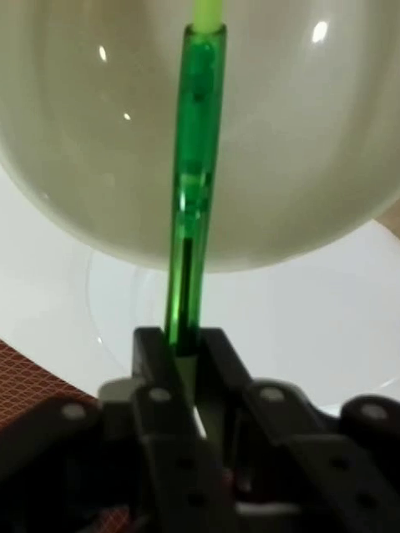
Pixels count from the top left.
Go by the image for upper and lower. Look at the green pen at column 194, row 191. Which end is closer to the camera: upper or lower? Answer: Upper
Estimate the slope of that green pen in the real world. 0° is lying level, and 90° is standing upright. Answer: 16°
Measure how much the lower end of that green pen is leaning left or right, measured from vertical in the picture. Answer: Left by 5°
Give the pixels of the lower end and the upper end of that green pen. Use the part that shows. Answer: column 178, row 362 and column 212, row 0
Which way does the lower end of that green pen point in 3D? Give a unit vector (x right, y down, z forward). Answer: (-0.09, 0.92, 0.38)
